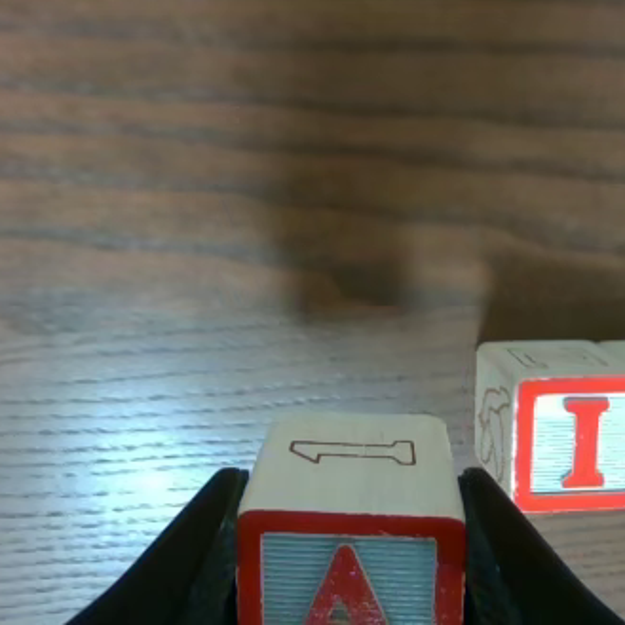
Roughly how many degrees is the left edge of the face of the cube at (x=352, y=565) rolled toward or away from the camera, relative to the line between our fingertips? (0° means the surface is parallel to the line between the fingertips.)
away by 2°
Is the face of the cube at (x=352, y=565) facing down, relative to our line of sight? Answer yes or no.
yes
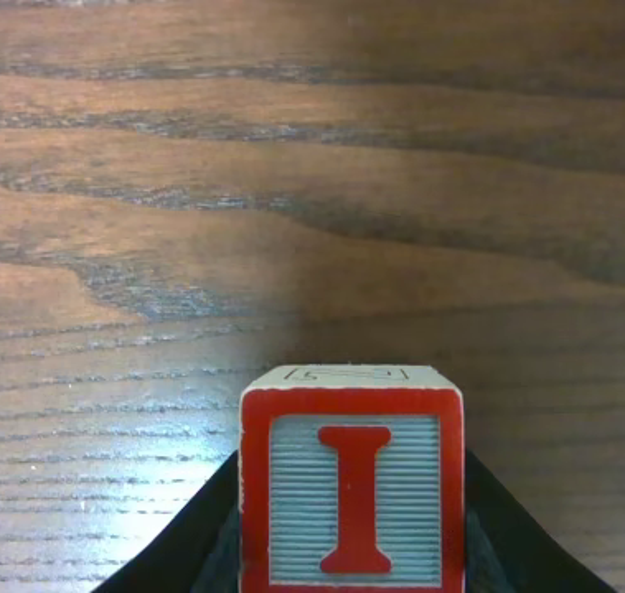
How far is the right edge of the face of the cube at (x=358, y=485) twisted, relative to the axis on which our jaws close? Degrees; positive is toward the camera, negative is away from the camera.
0
